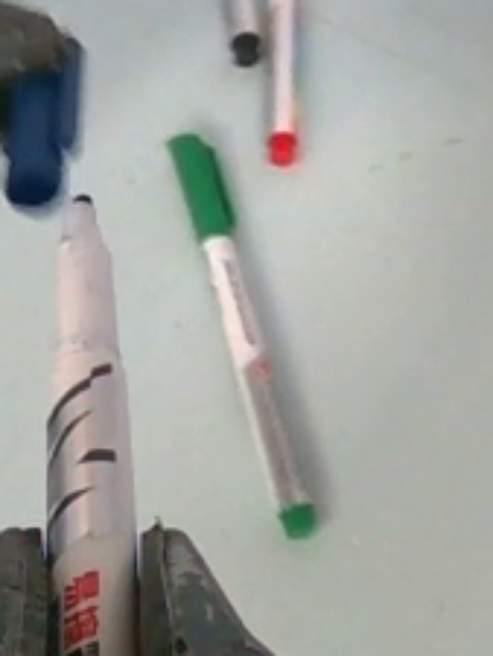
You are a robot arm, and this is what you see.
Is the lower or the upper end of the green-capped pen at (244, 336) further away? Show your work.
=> Ends: upper (188, 132); lower (299, 538)
Axis, lower to upper (right, down, forward): (-0.24, -0.85, 0.48)
Result: The upper end
